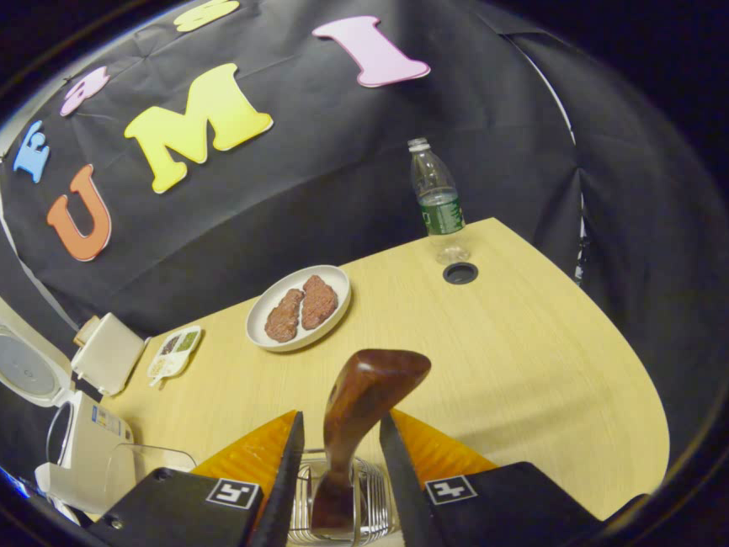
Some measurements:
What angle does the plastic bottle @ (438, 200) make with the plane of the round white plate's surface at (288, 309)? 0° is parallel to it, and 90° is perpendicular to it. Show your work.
Ends: lower (452, 263); upper (418, 138)
Axis, upper to lower (right, down, forward): (0.26, 0.90, 0.36)
Other normal: (-0.38, -0.73, -0.57)
Result: 73°.
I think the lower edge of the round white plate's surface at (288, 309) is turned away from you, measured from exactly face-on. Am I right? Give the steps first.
Normal (right, down, forward): (-0.38, -0.73, -0.57)
Result: No.
